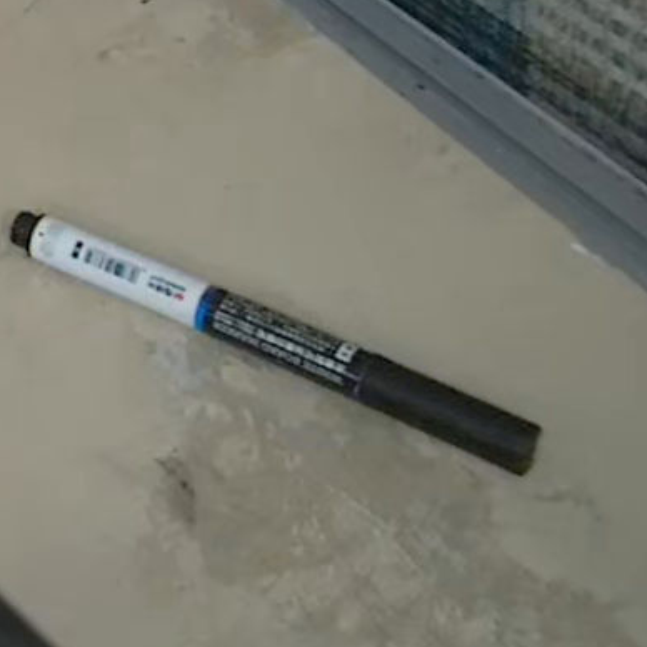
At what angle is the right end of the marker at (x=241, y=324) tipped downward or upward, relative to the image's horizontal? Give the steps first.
Ends: right (x=535, y=452); left (x=11, y=224)
Result: Downward by 23°
